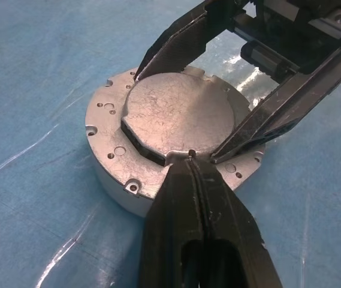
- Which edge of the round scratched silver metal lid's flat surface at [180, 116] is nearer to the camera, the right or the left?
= left
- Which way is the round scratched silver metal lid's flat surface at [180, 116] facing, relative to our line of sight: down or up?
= up
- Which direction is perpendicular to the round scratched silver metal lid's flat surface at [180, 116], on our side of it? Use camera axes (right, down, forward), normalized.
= x=0.15, y=-0.55, z=-0.82
